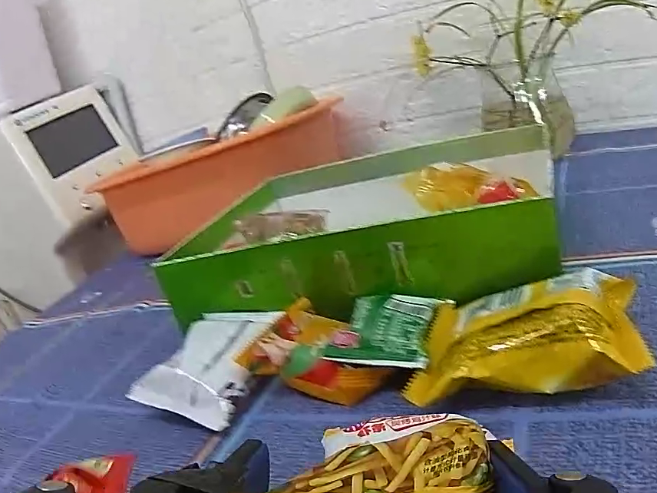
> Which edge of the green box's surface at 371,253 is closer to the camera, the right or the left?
Right.
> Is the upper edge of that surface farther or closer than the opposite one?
Closer.
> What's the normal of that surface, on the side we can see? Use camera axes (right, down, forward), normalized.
[-0.33, 0.39, -0.86]
